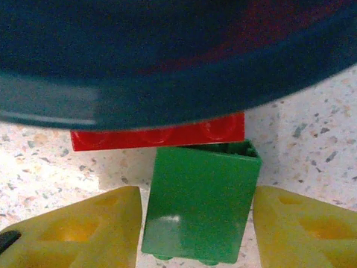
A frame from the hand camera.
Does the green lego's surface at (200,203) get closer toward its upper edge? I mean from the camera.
yes

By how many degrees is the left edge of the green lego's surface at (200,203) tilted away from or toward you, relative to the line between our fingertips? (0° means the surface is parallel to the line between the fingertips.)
toward by 1 degree

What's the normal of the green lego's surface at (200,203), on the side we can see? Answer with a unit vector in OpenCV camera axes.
(-0.03, 0.37, -0.93)

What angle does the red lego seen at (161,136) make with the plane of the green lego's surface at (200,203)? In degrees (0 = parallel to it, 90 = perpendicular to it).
4 degrees

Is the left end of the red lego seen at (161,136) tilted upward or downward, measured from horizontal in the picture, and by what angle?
down by 5 degrees

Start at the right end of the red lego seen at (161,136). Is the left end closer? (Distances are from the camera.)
no

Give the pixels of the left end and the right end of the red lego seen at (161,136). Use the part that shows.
(71,144) and (245,130)

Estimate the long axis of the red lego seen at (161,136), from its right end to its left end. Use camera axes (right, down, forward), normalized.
(-0.99, 0.08, 0.13)

